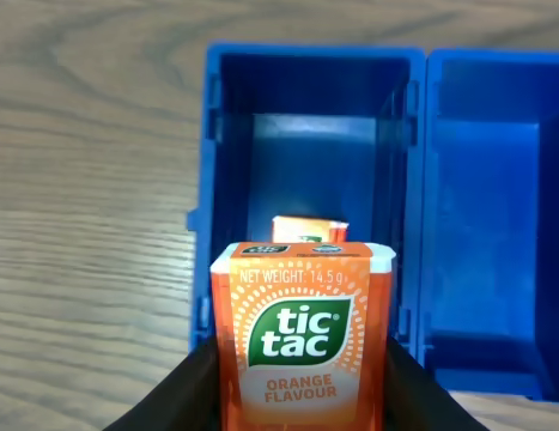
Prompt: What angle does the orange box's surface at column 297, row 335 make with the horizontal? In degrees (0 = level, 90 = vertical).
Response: 11°

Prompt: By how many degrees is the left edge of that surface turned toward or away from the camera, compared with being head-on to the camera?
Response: away from the camera by 1°

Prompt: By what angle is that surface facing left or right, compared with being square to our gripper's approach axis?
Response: right by 3°

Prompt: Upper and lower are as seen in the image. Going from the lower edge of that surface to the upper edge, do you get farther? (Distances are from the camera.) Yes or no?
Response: no

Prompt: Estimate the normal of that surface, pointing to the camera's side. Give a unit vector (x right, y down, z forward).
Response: [-0.05, 0.12, -0.99]

